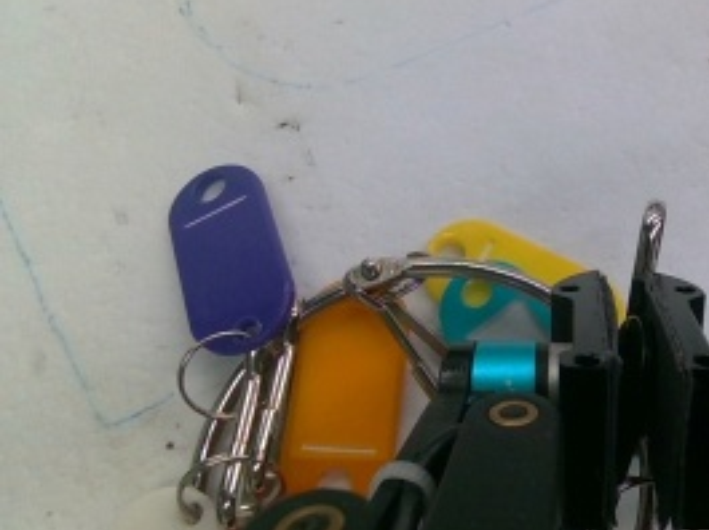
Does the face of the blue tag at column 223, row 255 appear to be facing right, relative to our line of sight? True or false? False.
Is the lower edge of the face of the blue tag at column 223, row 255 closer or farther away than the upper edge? Closer.
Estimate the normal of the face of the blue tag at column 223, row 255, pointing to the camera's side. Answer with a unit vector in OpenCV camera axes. x=-0.35, y=-0.44, z=-0.83
